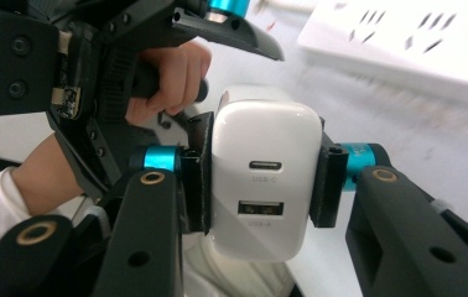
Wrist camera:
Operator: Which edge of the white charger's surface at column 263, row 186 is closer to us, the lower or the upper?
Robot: upper
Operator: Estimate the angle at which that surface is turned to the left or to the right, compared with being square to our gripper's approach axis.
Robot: 1 degree left
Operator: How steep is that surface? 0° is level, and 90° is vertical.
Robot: 61 degrees
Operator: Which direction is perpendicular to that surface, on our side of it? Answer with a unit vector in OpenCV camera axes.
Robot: (-0.01, 0.29, -0.96)
